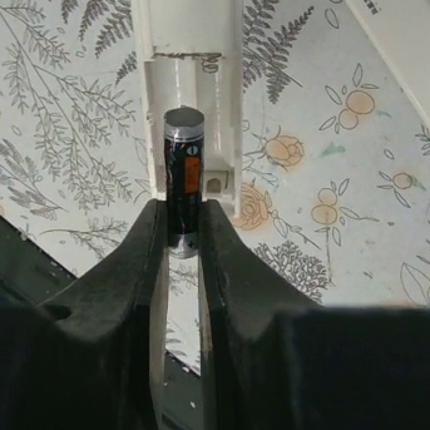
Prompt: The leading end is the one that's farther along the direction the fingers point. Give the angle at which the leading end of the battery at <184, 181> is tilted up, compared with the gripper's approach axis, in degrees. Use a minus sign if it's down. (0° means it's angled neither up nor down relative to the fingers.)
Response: 68

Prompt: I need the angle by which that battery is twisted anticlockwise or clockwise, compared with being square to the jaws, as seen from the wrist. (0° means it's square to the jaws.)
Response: clockwise by 2°

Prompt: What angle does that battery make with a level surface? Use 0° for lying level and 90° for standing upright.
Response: 8°

